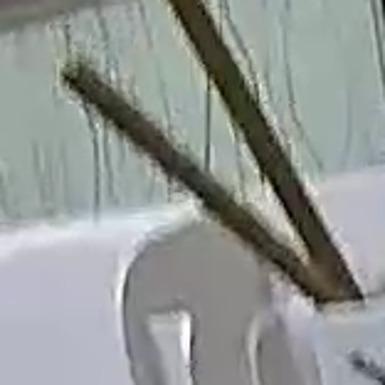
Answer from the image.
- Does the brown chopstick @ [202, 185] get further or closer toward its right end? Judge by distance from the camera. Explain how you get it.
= Ends: right [339, 310]; left [65, 63]
Axis, left to right (right, down, forward): x=0.73, y=0.66, z=0.16
Result: further
